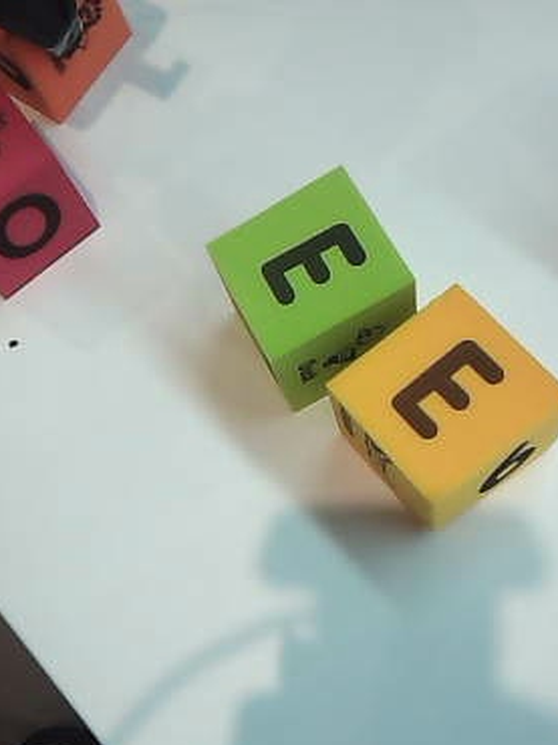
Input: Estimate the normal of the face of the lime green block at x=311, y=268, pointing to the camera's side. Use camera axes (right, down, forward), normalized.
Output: x=-0.16, y=-0.37, z=-0.92
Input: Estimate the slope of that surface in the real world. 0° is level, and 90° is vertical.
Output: 0 degrees.
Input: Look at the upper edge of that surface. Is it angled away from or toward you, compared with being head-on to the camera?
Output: Away.
